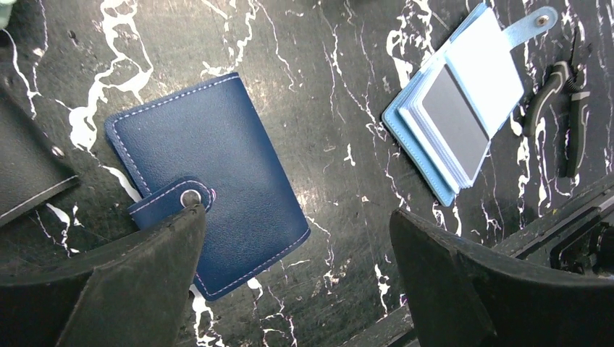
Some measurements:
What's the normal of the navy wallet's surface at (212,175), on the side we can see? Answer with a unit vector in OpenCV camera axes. [0.53, -0.03, -0.85]
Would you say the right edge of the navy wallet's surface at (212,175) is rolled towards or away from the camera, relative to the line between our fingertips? away from the camera
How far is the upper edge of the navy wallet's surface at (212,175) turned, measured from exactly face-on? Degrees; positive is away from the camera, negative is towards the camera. 1
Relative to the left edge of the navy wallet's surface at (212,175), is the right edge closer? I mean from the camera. no
